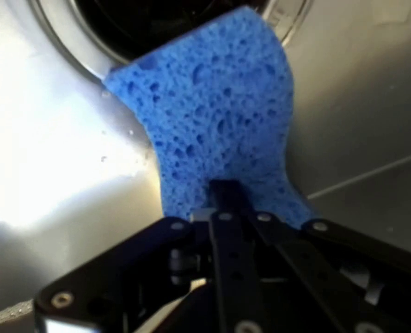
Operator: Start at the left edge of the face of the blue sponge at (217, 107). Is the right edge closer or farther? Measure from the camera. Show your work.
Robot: Normal (right, down, forward): (0.11, 0.45, -0.88)
Result: Farther.
